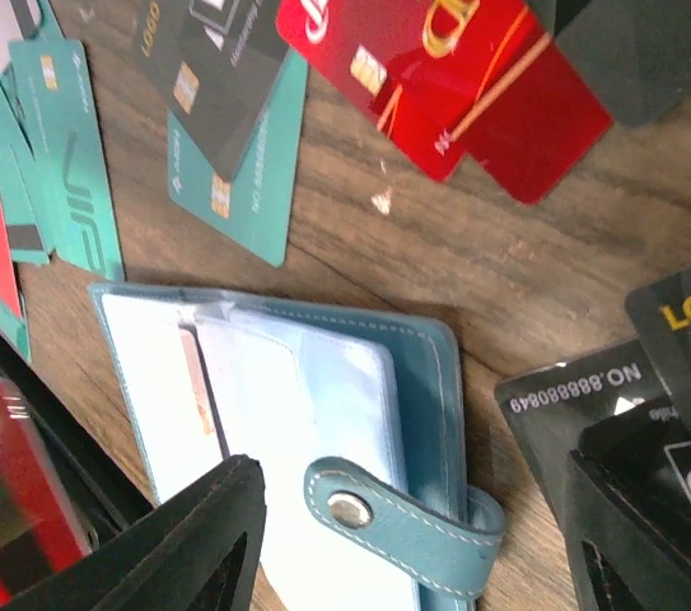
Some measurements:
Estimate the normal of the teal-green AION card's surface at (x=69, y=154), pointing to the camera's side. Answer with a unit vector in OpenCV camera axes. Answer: [-0.65, 0.29, -0.70]
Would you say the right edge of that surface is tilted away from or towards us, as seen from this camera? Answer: Towards us
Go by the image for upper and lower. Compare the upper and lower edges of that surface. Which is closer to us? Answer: The upper edge
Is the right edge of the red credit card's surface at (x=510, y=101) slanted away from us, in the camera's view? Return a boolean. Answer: False
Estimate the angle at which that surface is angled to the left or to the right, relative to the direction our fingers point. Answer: To the left by 35 degrees
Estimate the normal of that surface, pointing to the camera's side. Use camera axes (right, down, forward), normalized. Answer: [-0.66, 0.32, -0.68]
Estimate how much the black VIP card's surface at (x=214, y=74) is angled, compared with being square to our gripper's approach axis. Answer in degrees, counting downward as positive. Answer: -5
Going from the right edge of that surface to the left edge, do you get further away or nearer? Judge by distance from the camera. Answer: Further away
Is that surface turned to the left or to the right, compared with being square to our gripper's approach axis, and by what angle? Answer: To the left by 36 degrees
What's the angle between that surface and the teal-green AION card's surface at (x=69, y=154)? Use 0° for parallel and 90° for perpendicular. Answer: 2 degrees
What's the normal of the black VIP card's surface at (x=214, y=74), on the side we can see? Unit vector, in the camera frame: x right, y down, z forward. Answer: [-0.68, 0.28, -0.68]
